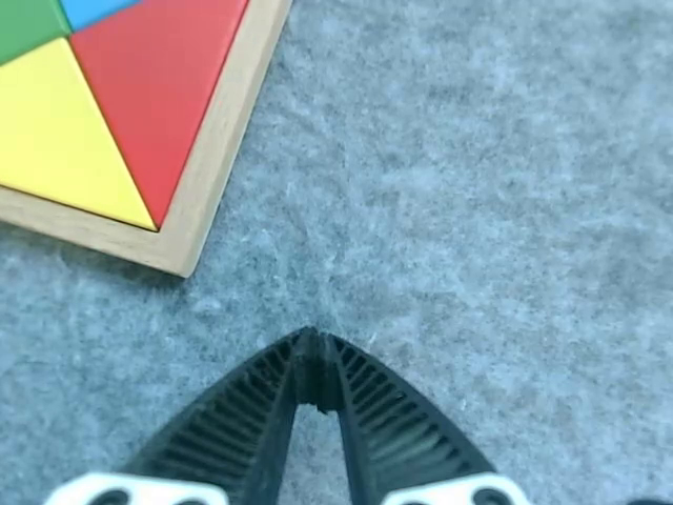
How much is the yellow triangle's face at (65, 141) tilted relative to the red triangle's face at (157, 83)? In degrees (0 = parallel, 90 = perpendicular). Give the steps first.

Normal (right, down, forward): [-0.03, -0.17, -0.99]
Other normal: [-0.01, -0.17, -0.99]
Result: 1°.

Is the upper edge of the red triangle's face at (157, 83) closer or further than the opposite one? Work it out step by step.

Normal (right, down, forward): [-0.01, -0.17, -0.99]
Result: Further.

